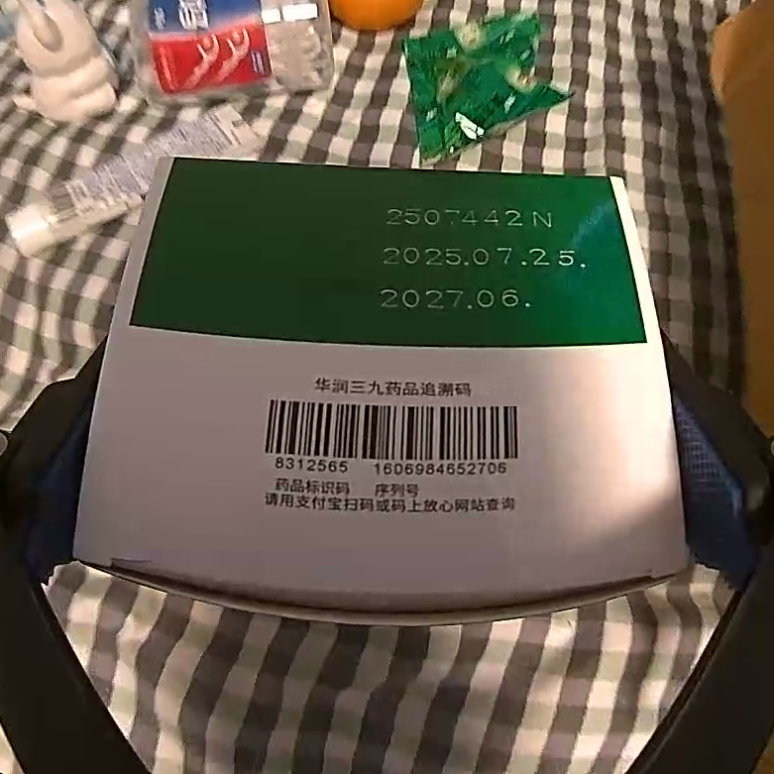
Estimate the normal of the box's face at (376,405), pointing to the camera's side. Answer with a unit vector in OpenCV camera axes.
[0.02, -0.27, -0.96]
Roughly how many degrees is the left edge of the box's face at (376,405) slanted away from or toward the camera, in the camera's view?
0°
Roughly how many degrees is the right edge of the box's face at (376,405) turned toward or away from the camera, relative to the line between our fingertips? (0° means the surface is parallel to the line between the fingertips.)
Away from the camera by 1°
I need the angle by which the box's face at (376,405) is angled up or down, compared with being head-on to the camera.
Up by 14°
